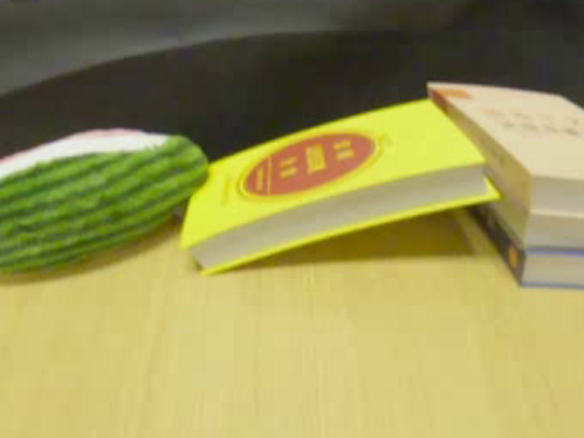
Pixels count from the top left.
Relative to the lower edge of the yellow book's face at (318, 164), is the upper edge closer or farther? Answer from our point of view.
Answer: Farther
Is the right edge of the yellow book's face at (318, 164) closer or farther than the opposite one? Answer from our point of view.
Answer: Closer
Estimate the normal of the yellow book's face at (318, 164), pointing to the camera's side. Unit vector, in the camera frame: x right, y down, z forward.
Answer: (-0.44, -0.73, -0.52)
